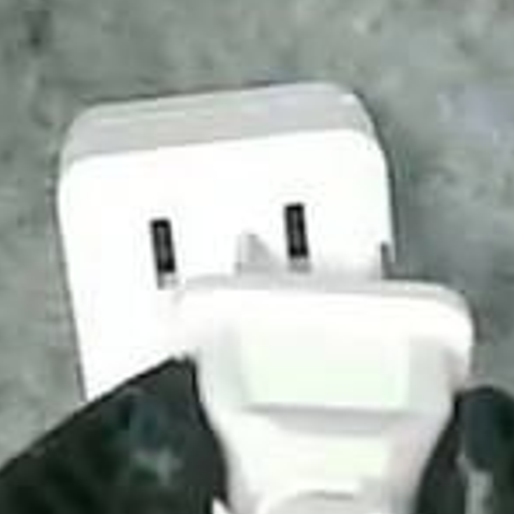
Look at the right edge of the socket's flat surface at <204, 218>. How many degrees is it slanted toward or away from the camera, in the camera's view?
4 degrees toward
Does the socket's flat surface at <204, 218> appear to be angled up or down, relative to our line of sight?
down
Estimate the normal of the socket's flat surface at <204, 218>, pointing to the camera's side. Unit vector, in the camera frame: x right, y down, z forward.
(-0.03, 0.29, -0.96)
